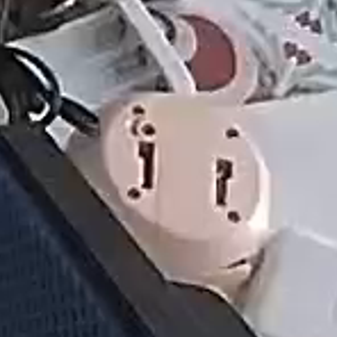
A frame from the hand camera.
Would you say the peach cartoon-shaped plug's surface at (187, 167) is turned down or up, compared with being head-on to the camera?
Up

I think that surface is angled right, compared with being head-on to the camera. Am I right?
Yes

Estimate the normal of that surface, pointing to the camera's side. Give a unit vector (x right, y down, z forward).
(0.37, -0.62, -0.69)

